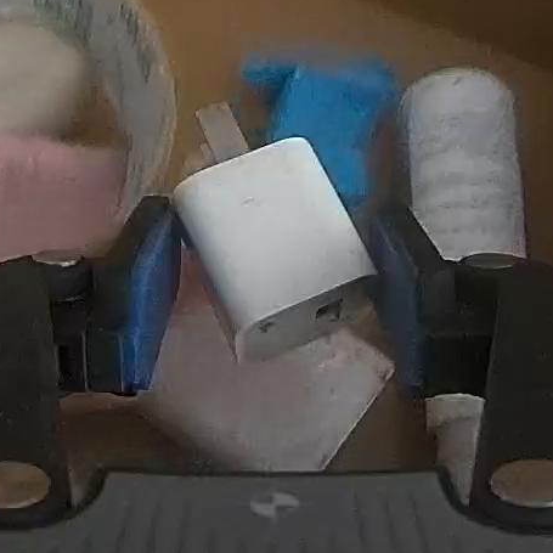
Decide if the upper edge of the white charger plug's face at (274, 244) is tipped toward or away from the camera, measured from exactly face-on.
Away from the camera
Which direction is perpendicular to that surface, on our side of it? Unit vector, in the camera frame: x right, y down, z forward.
[0.03, -0.32, -0.95]
